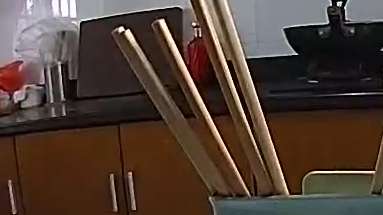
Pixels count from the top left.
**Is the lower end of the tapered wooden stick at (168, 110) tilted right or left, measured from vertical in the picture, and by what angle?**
Right by 32 deg

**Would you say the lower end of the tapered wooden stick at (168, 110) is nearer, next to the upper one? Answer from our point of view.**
Nope

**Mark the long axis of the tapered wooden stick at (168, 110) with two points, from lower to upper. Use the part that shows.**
(222, 194) and (117, 26)

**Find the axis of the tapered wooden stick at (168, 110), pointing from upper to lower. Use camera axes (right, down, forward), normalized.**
(0.51, 0.82, 0.26)

